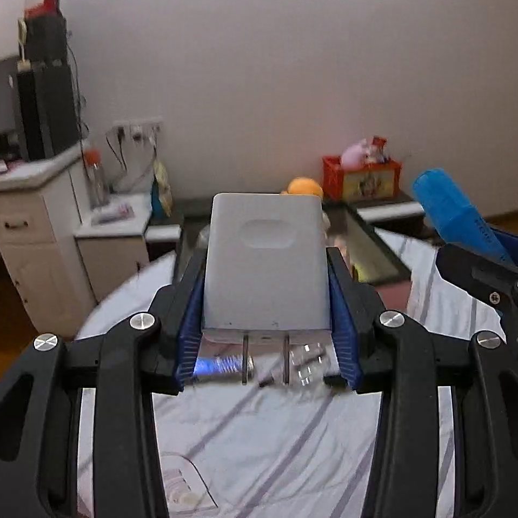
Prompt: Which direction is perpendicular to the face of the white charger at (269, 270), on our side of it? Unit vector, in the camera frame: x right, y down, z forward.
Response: [-0.01, -0.38, -0.92]

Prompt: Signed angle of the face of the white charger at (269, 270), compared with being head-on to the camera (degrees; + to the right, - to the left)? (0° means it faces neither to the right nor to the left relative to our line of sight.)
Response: 1

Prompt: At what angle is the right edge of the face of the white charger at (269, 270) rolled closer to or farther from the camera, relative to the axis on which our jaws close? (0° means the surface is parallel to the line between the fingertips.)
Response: 1° closer to the camera

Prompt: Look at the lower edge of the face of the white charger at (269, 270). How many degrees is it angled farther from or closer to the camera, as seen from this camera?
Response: 21° closer to the camera

